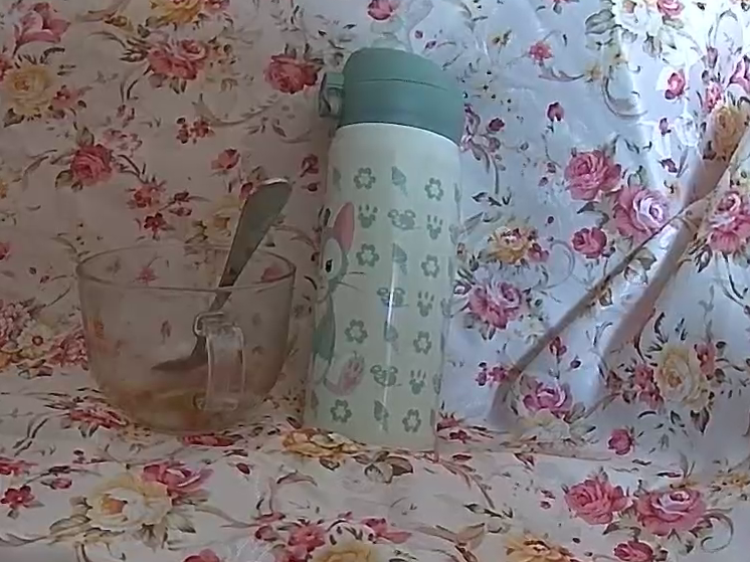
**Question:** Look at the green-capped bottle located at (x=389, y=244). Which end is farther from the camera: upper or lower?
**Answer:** Upper

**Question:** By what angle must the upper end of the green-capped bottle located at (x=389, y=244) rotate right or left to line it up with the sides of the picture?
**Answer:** Turn it left by 5°

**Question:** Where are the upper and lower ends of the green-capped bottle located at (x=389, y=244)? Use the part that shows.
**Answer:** (x=400, y=46) and (x=367, y=444)

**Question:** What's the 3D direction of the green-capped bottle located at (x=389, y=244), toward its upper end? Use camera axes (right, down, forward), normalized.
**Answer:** [0.12, -0.99, 0.09]

